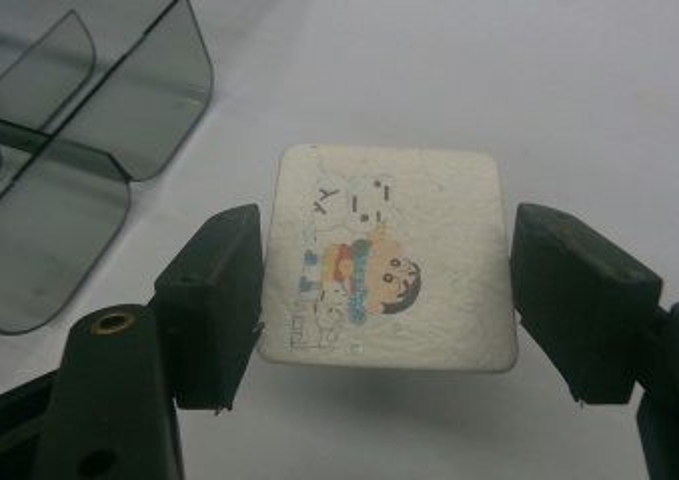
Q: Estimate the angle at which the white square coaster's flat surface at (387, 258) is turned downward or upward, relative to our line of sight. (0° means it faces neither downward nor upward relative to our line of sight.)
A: Upward by 19 degrees.
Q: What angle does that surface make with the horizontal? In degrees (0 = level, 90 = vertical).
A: 7 degrees.
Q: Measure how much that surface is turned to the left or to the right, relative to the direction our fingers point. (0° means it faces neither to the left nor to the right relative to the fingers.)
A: To the right by 1 degree.
